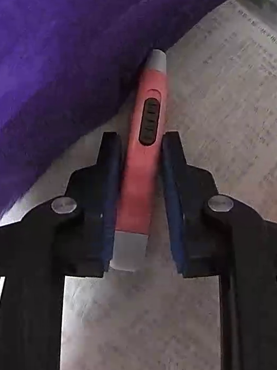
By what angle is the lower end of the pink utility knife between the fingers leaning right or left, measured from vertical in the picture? left by 8 degrees
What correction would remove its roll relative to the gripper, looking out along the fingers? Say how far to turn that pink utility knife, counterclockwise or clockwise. turn it counterclockwise by 10 degrees
